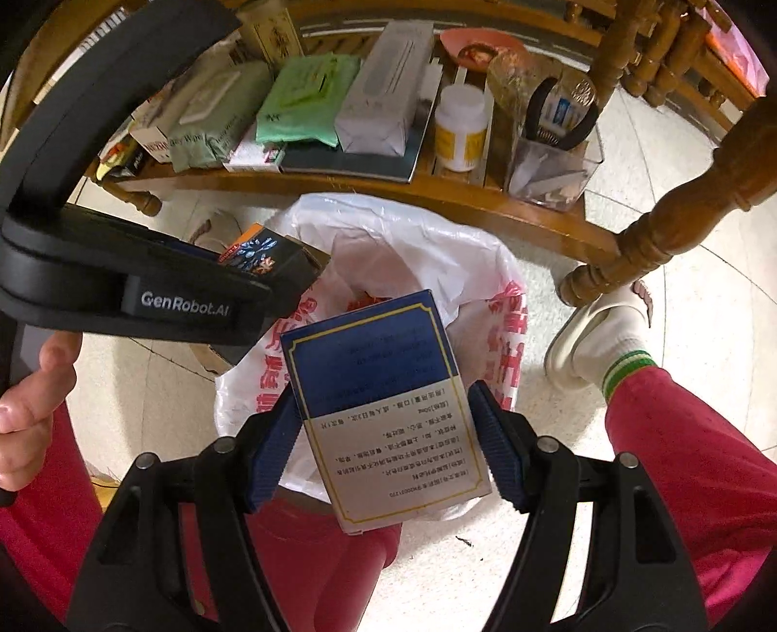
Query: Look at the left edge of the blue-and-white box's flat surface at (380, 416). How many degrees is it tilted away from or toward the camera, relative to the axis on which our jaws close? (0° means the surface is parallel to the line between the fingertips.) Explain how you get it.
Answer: Normal (right, down, forward): x=-0.05, y=-0.21, z=-0.98
Line between the fingertips: x=1.00, y=0.00, z=0.00
Result: Away by 3 degrees
